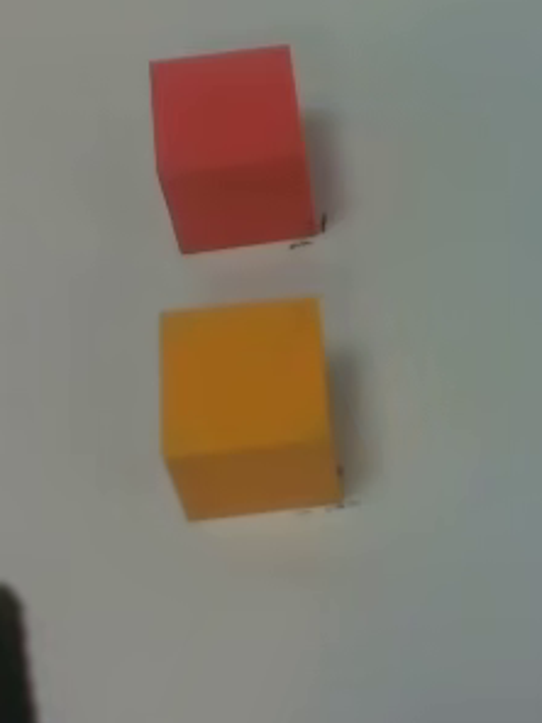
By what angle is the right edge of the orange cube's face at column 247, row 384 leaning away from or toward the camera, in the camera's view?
8 deg toward
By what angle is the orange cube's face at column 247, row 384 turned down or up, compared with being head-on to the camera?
27 deg up
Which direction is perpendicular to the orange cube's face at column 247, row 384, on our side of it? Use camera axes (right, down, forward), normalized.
(-0.11, -0.46, -0.88)
